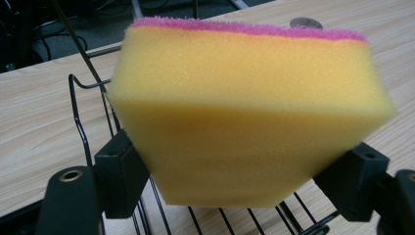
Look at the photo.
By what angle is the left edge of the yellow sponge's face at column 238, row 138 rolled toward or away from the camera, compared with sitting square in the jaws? 2° away.
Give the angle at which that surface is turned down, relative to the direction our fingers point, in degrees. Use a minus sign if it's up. 38
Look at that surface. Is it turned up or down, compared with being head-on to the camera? Down.
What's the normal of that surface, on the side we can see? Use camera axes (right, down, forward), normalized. (-0.04, 0.83, -0.56)
